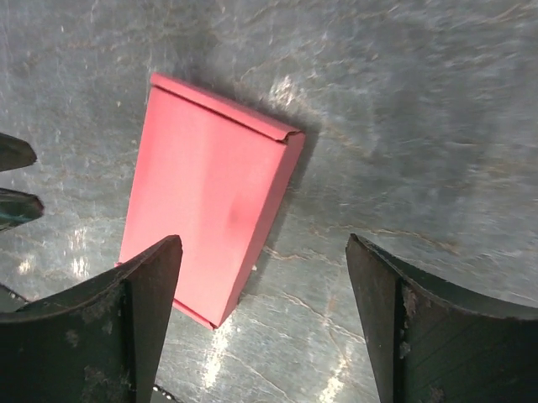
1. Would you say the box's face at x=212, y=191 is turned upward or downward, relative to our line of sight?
down
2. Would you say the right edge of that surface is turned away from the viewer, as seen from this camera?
no
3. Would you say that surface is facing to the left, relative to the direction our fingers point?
yes
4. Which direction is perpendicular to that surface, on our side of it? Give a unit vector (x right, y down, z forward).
x=-0.36, y=0.25, z=-0.90
